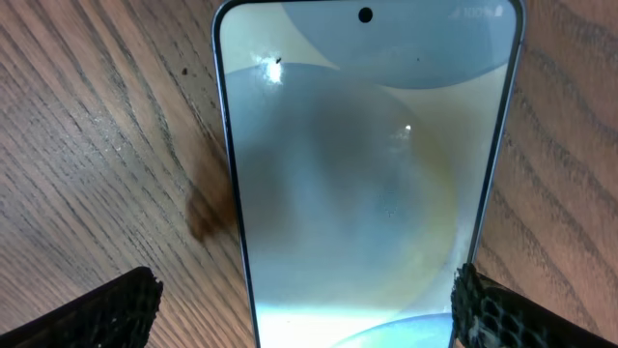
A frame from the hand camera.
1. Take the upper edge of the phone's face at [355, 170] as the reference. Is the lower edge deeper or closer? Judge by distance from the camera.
Deeper.
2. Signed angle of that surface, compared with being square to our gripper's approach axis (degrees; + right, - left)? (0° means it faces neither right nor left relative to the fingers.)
-1
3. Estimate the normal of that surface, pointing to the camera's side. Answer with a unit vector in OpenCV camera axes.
[-0.02, 0.40, -0.92]
